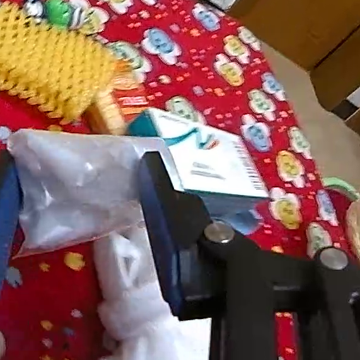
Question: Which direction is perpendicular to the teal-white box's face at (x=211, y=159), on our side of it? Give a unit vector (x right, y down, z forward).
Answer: x=0.71, y=-0.45, z=-0.55

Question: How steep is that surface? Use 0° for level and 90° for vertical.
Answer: 8 degrees

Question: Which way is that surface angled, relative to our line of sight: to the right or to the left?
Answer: right

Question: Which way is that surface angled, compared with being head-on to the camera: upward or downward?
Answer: up

